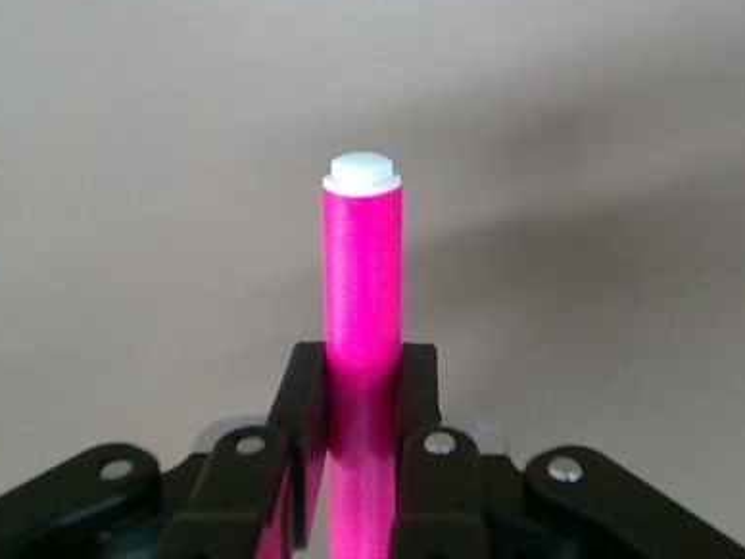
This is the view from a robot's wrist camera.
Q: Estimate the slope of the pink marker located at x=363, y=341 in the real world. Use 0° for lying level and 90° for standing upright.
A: 3 degrees
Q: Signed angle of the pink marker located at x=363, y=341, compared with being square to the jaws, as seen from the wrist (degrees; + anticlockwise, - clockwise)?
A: -2
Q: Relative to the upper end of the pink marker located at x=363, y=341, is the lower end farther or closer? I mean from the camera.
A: Farther
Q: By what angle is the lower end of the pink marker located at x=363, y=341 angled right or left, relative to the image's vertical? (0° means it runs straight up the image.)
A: 0 degrees
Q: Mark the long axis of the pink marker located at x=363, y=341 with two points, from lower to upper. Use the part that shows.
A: x=364, y=558 and x=363, y=152
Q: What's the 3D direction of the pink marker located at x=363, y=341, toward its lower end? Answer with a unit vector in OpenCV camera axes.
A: [0.00, 0.90, 0.43]
